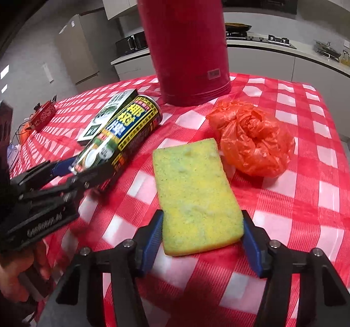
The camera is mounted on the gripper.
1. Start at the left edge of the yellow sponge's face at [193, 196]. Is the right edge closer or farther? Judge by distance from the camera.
closer
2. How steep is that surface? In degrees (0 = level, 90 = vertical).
1°
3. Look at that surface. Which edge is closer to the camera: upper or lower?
lower
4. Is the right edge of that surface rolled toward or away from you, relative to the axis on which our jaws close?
toward
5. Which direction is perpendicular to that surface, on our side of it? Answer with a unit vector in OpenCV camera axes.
x=-0.29, y=-0.60, z=-0.74
